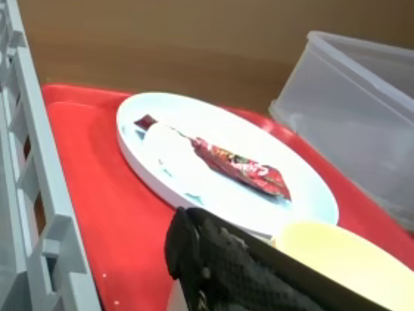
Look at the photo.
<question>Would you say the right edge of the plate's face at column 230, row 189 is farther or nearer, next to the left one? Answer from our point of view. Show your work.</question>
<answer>Normal (right, down, forward): (0.41, -0.73, -0.55)
Result: farther</answer>
